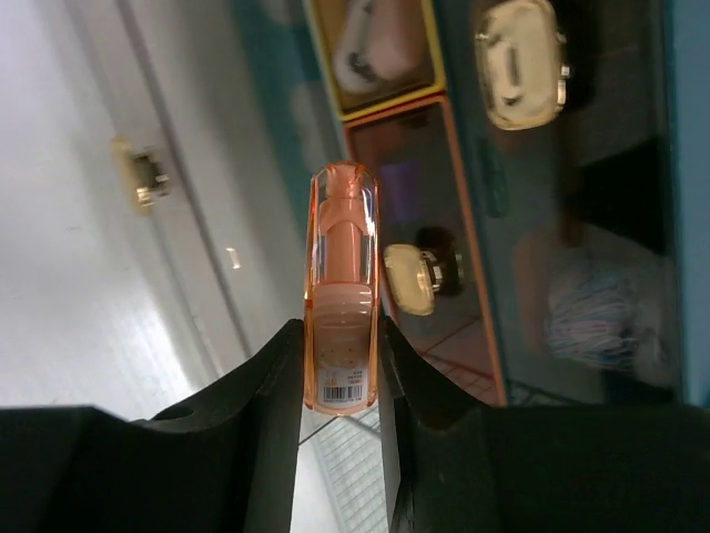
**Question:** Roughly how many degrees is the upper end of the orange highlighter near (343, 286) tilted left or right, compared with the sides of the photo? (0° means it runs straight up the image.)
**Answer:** 1 degree right.

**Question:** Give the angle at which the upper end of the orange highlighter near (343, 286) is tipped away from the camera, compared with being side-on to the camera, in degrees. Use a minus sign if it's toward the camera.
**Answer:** -3

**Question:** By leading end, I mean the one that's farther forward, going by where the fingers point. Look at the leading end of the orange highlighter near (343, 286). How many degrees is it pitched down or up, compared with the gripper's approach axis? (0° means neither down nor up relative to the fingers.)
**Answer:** 41 degrees up.

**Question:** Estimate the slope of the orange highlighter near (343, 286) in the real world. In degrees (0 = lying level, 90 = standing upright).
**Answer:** 3 degrees.

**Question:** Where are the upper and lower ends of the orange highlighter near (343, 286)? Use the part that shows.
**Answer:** (344, 161) and (342, 414)

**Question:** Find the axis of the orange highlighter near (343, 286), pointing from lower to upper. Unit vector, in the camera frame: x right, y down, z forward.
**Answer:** [0.01, -1.00, 0.00]

